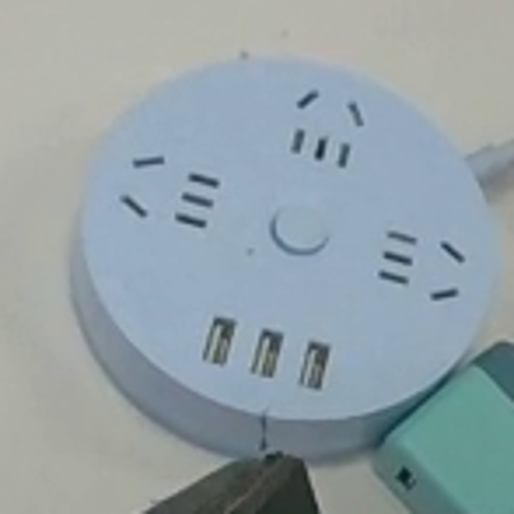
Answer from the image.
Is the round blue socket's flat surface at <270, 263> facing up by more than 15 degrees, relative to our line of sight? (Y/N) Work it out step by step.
Normal (right, down, forward): [0.15, -0.45, -0.88]
Result: Y
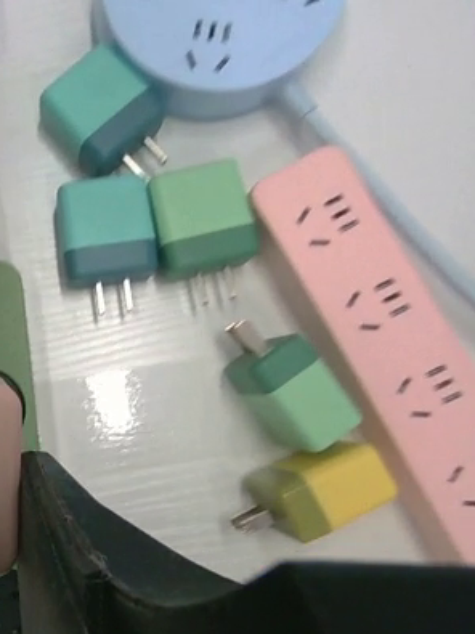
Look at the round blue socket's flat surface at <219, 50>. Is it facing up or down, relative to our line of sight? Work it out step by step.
Normal (right, down, forward): [0.28, -0.13, -0.95]
Result: up
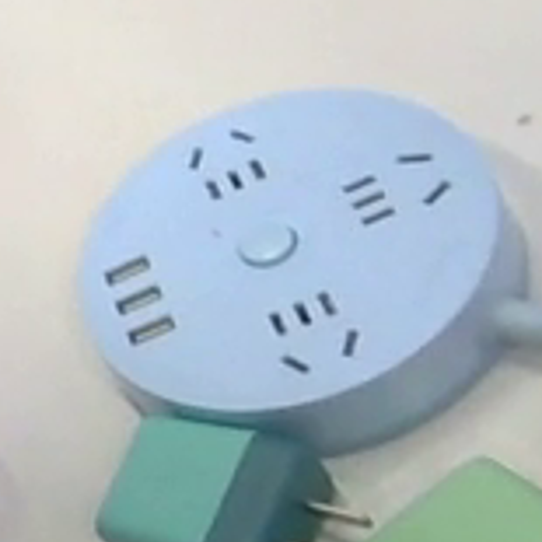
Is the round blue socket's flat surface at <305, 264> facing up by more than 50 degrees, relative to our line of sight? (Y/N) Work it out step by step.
Normal (right, down, forward): [-0.29, -0.53, -0.80]
Result: N
